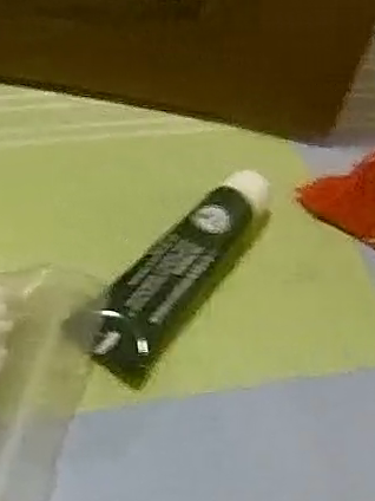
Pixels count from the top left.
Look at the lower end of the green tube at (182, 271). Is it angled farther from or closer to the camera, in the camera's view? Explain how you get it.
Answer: Ends: lower (97, 364); upper (265, 178)
Axis, upper to lower (right, down, forward): [-0.55, 0.59, -0.59]
Result: closer
